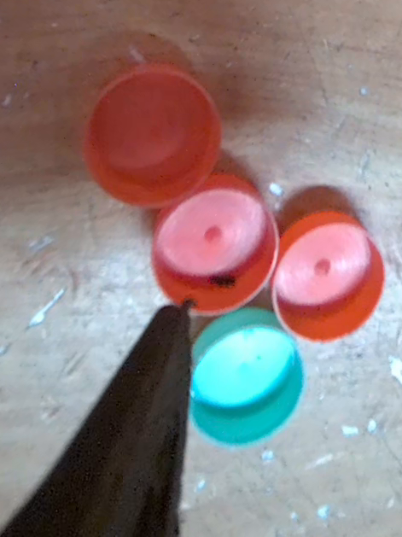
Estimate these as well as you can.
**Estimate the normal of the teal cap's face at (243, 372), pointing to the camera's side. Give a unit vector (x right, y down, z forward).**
[0.10, 0.53, -0.84]

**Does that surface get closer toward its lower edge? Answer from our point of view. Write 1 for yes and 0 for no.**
0

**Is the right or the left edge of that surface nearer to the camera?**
left

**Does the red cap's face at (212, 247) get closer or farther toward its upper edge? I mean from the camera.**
closer

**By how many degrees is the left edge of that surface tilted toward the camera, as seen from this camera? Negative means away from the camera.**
4

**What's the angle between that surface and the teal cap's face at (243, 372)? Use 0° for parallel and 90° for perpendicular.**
5°

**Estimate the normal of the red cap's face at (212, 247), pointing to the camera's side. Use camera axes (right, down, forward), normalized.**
[0.05, 0.58, -0.81]

